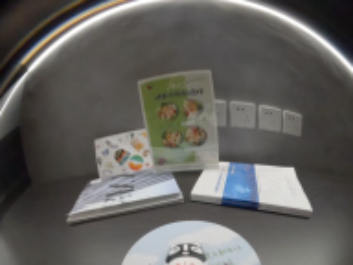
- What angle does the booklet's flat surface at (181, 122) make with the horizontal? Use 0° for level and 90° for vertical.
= 90°
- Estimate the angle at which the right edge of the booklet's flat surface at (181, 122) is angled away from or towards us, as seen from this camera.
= 7° towards
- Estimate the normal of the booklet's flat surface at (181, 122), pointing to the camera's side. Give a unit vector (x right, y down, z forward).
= x=-0.15, y=0.16, z=-0.98
